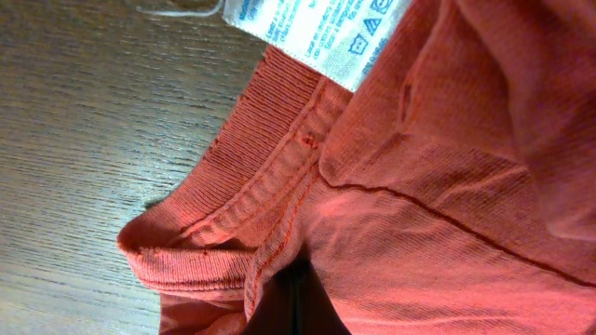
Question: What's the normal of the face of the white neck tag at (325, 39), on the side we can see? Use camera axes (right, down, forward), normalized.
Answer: (-0.30, 0.51, -0.80)

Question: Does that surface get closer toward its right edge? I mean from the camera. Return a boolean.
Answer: true

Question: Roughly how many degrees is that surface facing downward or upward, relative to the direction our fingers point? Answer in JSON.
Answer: {"direction": "down", "degrees": 7}

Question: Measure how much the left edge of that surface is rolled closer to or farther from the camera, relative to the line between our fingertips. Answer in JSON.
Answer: {"direction": "farther", "degrees": 17}

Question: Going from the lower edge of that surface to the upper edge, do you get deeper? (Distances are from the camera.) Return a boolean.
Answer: false

